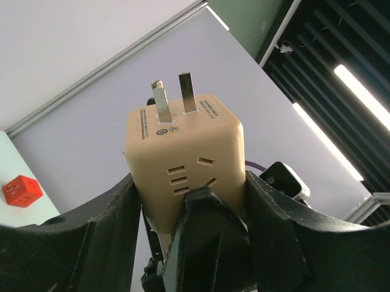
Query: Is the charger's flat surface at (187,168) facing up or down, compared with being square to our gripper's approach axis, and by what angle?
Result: Up by 23 degrees.
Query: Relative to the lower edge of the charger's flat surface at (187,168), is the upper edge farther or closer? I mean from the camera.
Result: Closer.
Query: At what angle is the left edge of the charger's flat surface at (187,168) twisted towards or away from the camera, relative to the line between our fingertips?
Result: Towards by 12 degrees.
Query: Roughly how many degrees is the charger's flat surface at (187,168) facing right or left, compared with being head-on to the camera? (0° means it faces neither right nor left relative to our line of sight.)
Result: Right by 12 degrees.
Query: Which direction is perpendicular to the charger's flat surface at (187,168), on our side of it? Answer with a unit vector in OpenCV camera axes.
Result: x=0.21, y=0.44, z=-0.87
